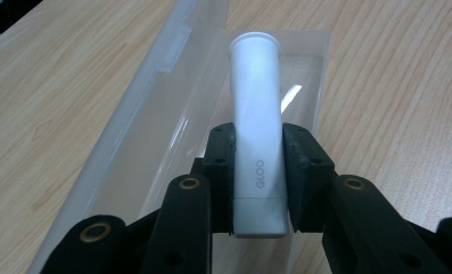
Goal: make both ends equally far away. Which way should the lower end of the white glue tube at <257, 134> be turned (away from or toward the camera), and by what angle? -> Turn it away from the camera by 23 deg
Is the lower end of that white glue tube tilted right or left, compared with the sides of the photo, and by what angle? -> Right by 3 deg
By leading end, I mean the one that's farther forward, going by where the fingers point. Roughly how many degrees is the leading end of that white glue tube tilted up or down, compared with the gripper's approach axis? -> Up by 53 deg
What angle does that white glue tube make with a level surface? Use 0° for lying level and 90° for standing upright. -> 8 deg
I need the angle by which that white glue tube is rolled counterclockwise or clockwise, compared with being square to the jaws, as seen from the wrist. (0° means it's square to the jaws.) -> Counterclockwise by 1 deg
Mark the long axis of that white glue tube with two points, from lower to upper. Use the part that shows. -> <262, 237> and <252, 32>
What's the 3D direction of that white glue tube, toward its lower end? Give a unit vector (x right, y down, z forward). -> [0.00, 0.94, -0.33]
